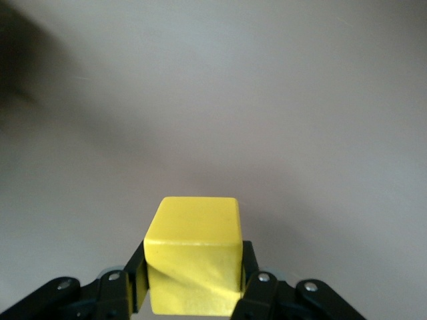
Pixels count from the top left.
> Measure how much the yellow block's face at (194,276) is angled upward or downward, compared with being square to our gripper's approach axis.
9 degrees downward
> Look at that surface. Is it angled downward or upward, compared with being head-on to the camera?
downward
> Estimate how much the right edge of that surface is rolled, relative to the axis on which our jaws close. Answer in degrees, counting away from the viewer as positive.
-4
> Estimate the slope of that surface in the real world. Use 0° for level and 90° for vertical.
8 degrees
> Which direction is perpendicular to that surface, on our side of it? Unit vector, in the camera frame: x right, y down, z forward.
x=-0.06, y=0.27, z=-0.96
